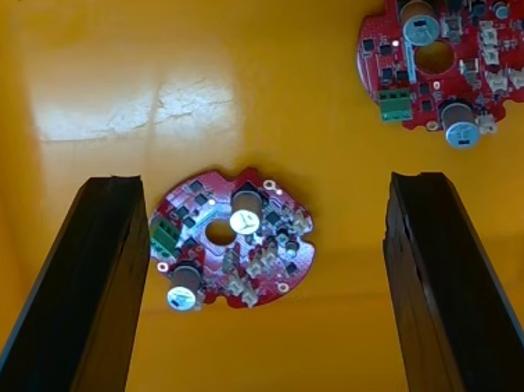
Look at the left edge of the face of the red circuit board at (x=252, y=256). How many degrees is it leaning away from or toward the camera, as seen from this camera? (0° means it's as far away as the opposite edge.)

6° away from the camera.

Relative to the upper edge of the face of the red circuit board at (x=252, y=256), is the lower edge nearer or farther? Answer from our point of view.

Farther.

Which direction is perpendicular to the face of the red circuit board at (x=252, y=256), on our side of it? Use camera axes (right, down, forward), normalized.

(-0.06, 0.62, -0.78)

